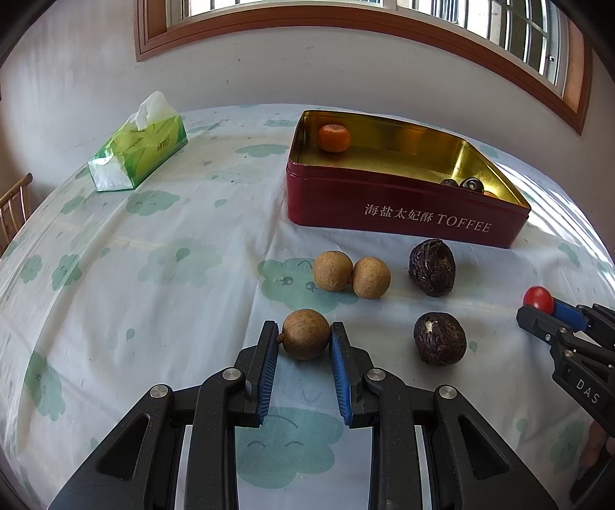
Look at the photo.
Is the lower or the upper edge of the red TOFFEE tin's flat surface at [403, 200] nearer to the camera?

the upper edge

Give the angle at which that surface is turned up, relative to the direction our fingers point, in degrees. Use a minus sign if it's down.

-33

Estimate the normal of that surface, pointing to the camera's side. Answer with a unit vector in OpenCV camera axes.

x=-0.06, y=0.71, z=-0.70

